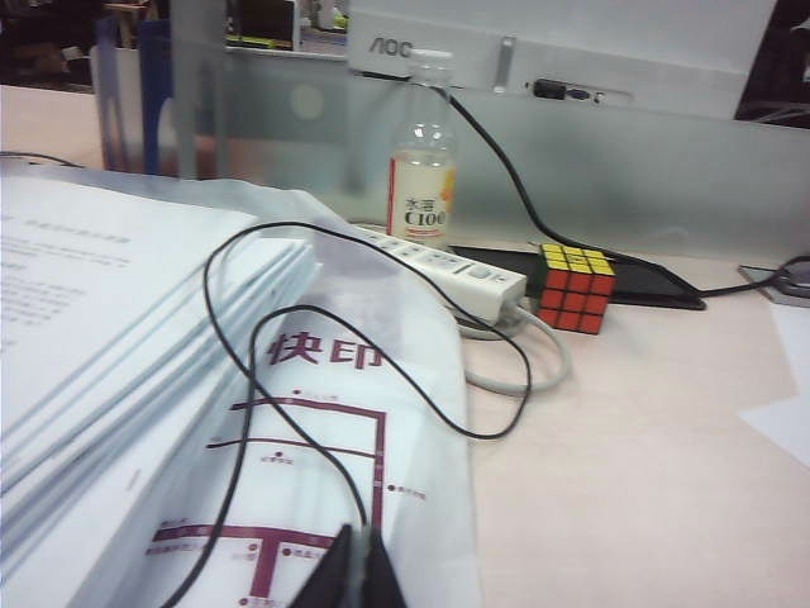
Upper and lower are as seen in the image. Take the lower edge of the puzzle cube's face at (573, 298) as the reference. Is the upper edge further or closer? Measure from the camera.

closer

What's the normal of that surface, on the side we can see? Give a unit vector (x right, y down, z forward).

(-0.09, 0.45, -0.89)

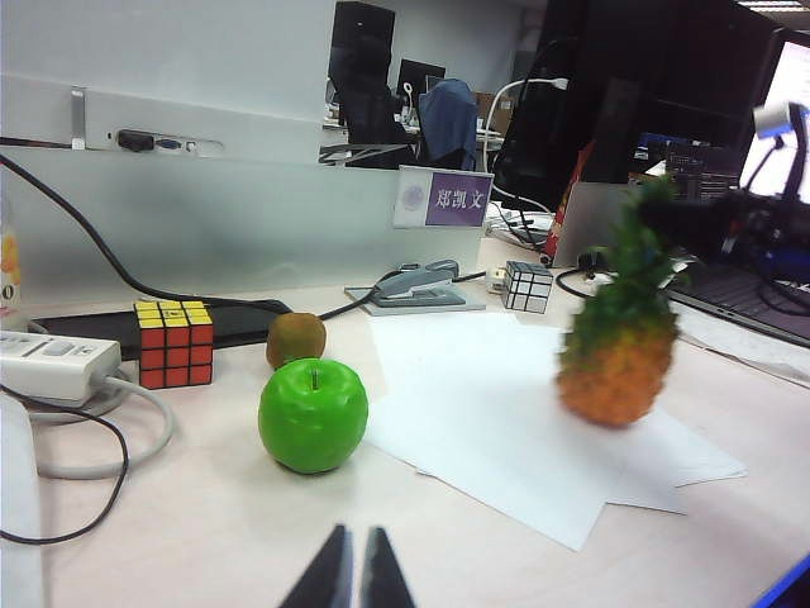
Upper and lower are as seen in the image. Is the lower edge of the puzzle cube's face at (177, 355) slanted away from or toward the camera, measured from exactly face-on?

away

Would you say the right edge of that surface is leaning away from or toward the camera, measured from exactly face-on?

away

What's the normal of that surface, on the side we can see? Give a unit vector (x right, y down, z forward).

(0.46, 0.35, -0.81)

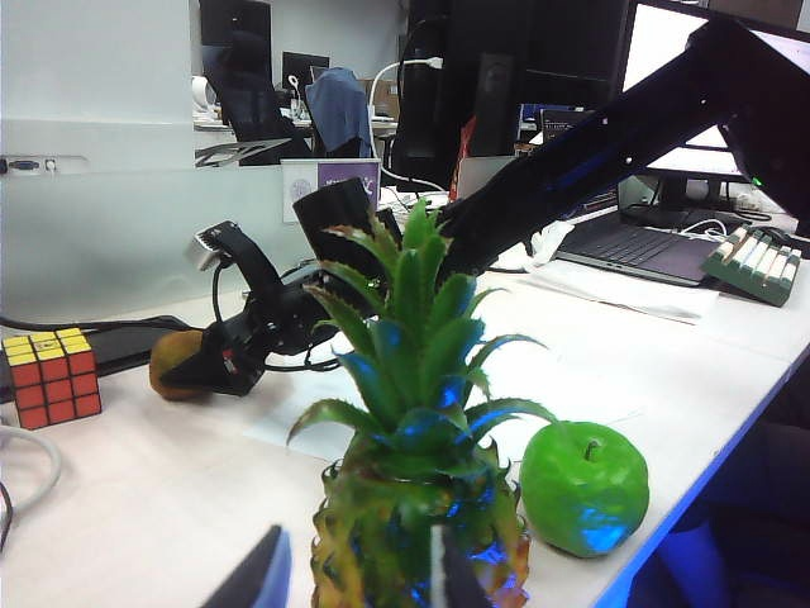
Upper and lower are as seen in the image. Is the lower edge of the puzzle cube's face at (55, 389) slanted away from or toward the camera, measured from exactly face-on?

away

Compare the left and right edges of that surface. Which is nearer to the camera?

left

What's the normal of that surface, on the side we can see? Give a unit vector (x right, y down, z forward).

(0.61, 0.29, -0.74)

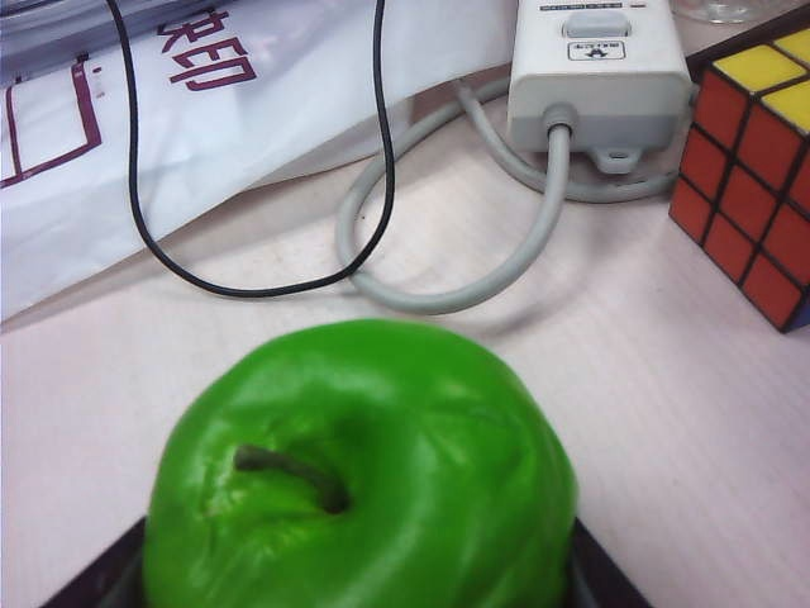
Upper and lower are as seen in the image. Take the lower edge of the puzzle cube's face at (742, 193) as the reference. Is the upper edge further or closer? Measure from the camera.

closer

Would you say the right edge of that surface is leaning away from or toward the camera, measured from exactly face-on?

toward

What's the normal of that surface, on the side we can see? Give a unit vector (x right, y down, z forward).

(-0.94, 0.34, -0.09)

